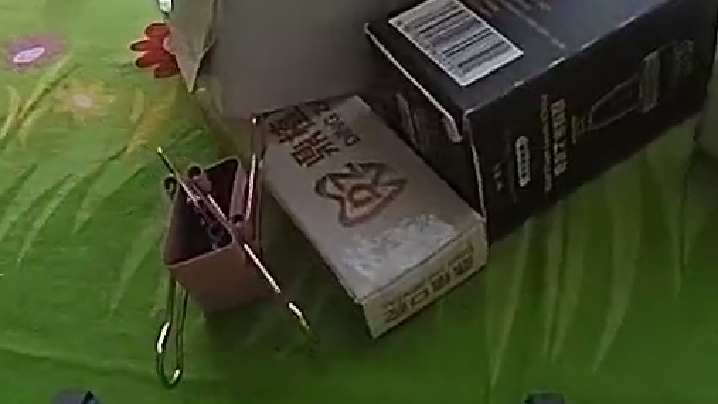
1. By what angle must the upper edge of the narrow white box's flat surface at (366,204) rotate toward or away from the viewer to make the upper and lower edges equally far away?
turn it toward the viewer by 39°
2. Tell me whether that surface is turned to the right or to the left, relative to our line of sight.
left
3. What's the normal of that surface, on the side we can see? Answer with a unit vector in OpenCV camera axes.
[-0.17, -0.63, -0.76]
